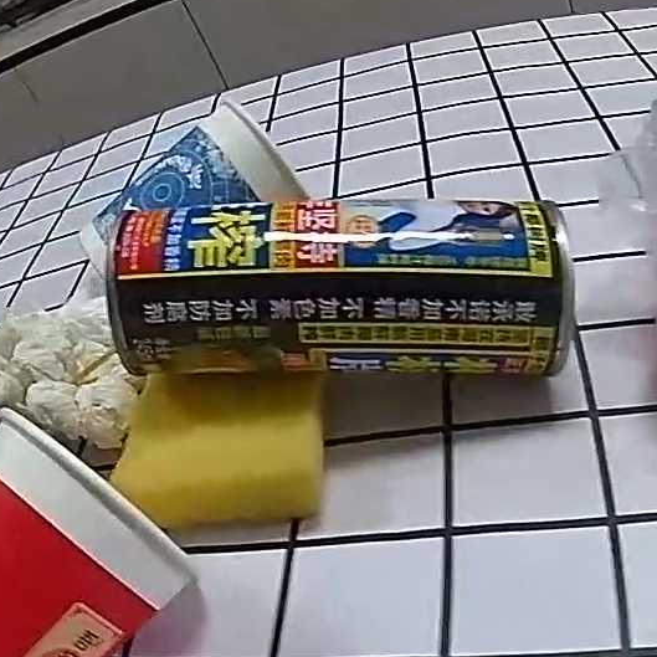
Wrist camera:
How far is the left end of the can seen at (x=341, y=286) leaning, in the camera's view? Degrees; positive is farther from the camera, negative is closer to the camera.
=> 2
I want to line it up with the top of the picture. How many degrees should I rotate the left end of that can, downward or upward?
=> Turn it down by 1°.
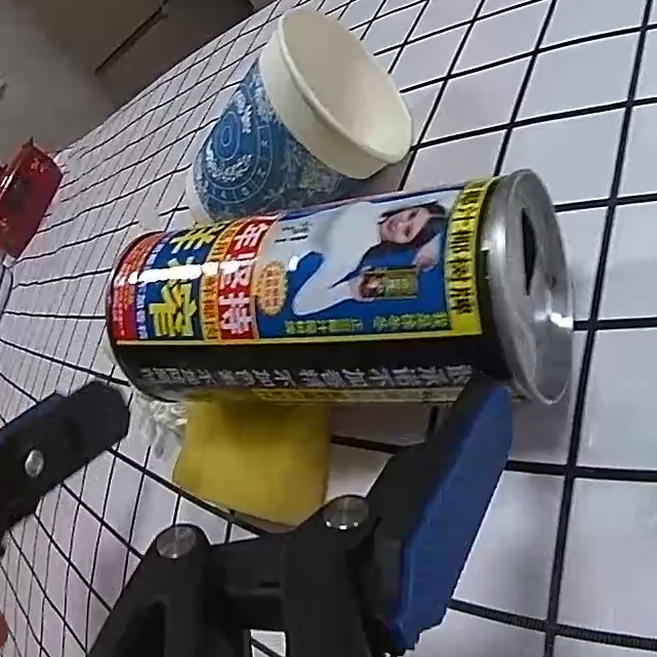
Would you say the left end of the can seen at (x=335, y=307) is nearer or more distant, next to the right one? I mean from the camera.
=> More distant.
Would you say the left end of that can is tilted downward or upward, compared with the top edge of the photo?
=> Down.
